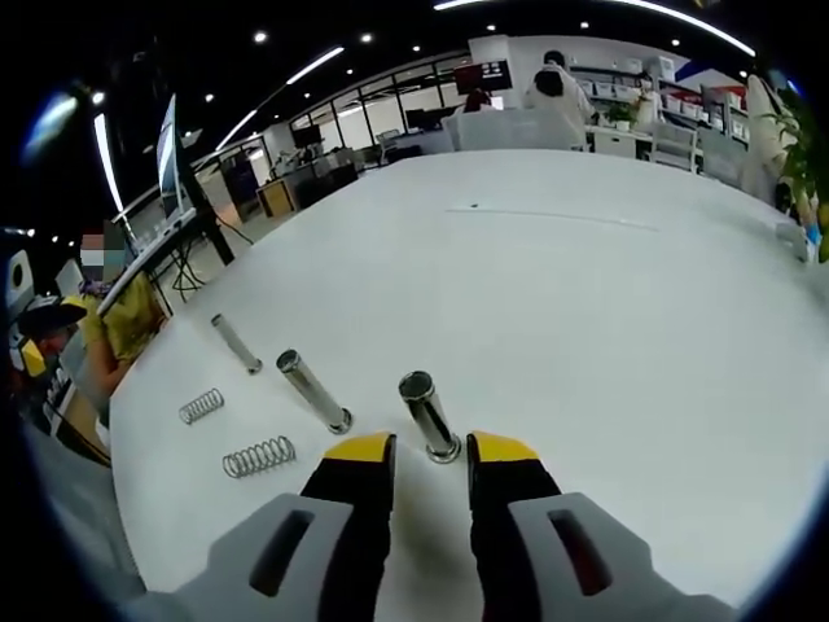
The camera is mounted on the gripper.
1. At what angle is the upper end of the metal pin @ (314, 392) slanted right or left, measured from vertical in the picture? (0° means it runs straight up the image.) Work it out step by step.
Ends: upper (283, 352); lower (347, 431)
Result: left by 39 degrees
